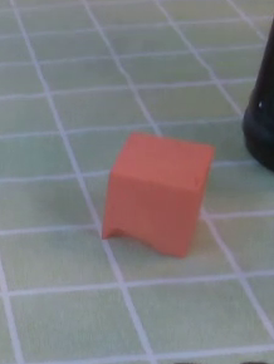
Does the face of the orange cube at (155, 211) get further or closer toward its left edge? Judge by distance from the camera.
Further.

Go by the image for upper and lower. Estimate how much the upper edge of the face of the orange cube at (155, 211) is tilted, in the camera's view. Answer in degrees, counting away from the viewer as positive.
-34

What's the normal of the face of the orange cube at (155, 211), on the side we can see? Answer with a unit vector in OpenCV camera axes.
[-0.23, 0.52, -0.82]

